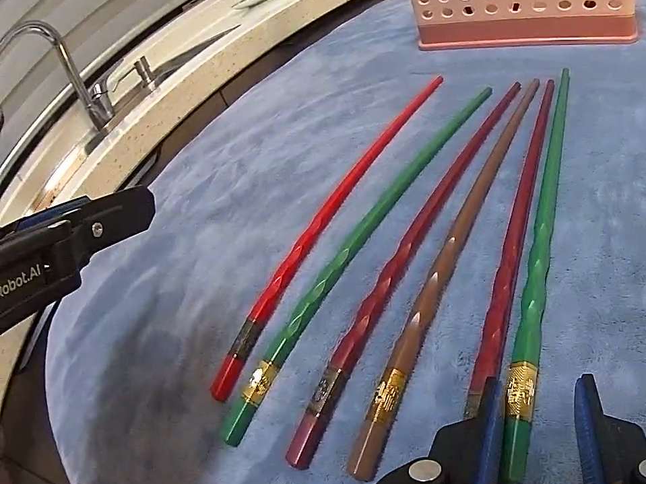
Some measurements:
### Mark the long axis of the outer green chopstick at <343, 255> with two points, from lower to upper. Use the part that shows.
<226, 443> and <490, 87>

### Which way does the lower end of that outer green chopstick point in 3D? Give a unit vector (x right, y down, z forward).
(-0.60, 0.72, -0.35)

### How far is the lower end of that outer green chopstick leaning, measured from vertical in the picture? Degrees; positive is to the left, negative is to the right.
37

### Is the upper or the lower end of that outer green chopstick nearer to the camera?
lower

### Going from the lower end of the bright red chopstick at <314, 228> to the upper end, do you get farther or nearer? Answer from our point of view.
farther

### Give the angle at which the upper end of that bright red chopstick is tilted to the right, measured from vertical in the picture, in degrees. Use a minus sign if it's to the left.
35

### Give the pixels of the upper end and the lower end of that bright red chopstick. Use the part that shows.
<442, 76> and <216, 399>

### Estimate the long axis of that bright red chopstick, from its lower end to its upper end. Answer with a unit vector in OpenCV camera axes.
(0.52, -0.75, 0.41)

